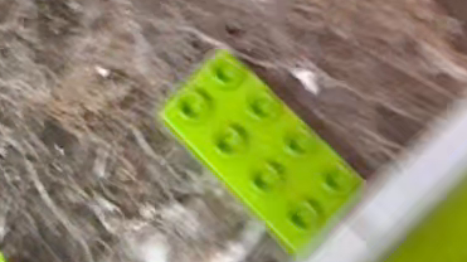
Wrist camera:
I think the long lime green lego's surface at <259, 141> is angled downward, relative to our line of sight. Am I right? no
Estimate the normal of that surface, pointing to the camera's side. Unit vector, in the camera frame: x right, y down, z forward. [0.03, -0.30, -0.95]
